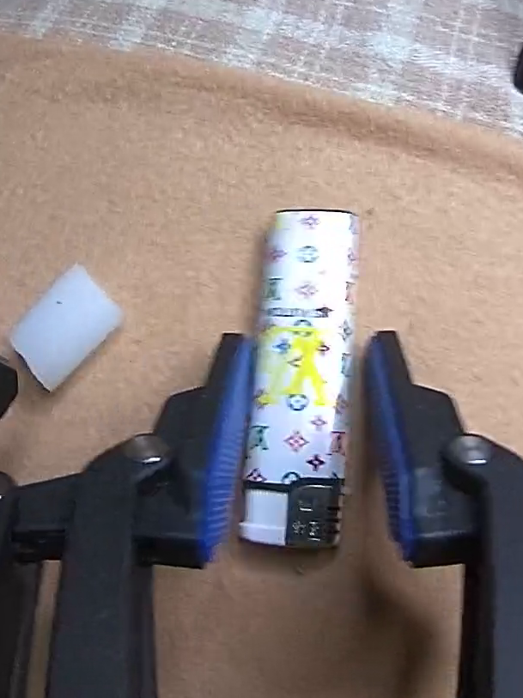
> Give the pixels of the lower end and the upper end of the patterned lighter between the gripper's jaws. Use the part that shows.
<288, 546> and <310, 208>
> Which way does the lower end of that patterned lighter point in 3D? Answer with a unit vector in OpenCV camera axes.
x=-0.09, y=0.98, z=-0.17
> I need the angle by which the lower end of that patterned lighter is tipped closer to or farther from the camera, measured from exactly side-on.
8° closer.
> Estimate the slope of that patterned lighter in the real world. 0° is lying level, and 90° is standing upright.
1°.
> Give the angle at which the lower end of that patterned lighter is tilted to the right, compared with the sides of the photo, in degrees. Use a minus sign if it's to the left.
-4
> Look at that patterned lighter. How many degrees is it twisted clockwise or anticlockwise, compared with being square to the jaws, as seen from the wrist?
4° clockwise.
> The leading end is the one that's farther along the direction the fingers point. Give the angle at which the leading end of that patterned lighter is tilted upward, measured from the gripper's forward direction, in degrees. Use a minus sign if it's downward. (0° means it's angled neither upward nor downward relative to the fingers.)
50
